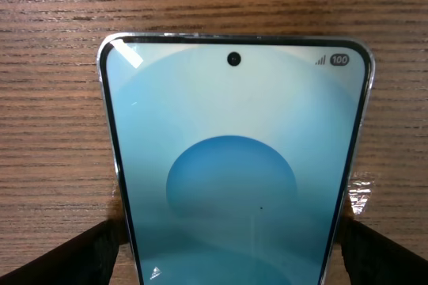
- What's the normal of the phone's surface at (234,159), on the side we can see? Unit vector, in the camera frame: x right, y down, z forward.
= [-0.06, 0.41, -0.91]
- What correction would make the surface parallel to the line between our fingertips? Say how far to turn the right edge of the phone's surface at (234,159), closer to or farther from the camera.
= turn it 1 degree closer to the camera
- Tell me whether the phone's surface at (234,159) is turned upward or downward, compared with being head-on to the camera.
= down
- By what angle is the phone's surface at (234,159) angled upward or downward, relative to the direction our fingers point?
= 2 degrees up
